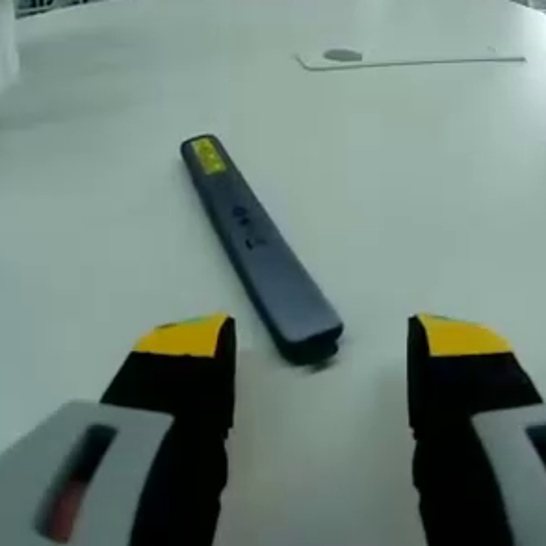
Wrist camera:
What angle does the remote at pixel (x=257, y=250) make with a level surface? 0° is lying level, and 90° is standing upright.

1 deg

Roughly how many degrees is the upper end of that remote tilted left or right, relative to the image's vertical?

Left by 31 deg

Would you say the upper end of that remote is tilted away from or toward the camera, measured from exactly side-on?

Away from the camera

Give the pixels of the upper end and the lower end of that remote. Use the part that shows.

(x=193, y=137) and (x=327, y=359)

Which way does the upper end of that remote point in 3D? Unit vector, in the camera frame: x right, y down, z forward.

(-0.42, -0.70, 0.57)

